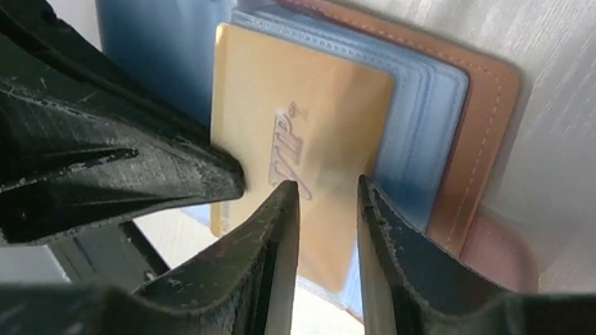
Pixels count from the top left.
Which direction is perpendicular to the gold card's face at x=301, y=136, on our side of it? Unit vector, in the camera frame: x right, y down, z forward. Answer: (-0.49, 0.46, -0.74)
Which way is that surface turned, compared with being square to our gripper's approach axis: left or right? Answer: left
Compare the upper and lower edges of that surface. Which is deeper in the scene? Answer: lower
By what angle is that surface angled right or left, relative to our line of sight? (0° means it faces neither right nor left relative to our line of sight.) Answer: left by 32°
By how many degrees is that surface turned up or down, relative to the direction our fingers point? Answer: up by 24°
